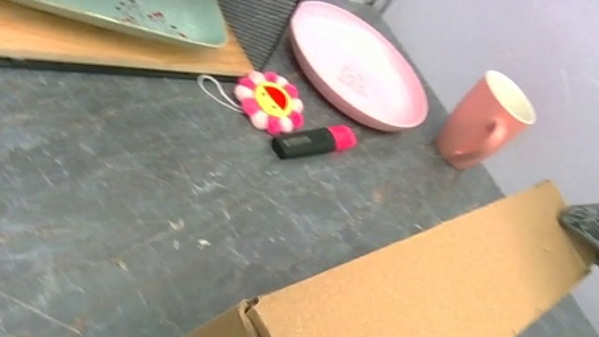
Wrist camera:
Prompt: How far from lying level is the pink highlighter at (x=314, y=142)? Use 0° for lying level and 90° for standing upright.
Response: 3°

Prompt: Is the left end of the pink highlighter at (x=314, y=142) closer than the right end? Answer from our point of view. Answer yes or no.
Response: yes

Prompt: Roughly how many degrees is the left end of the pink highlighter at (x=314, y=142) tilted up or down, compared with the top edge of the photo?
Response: 9° down

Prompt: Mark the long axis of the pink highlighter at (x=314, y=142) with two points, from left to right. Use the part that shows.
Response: (x=272, y=149) and (x=356, y=135)

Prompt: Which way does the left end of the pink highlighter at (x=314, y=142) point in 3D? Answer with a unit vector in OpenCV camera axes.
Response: [-0.71, 0.14, -0.69]

